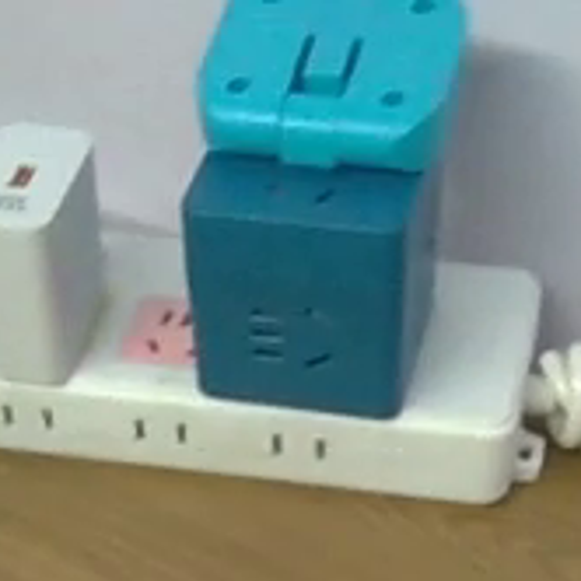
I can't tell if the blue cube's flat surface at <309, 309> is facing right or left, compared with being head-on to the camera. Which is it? left
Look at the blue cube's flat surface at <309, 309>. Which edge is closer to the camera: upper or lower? upper
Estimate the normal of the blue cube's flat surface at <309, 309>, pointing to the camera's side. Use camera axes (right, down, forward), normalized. x=-0.20, y=0.57, z=-0.80
